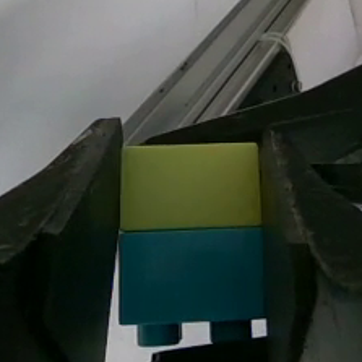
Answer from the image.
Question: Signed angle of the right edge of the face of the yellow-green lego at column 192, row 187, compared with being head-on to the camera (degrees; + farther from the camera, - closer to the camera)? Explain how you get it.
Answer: Normal (right, down, forward): x=0.03, y=-0.09, z=-1.00
Result: 3

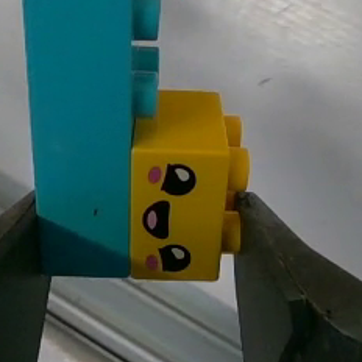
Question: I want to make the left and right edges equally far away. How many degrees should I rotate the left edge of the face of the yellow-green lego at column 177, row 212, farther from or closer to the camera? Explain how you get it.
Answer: Normal (right, down, forward): x=0.04, y=0.47, z=-0.88
Result: Turn it farther from the camera by 2°

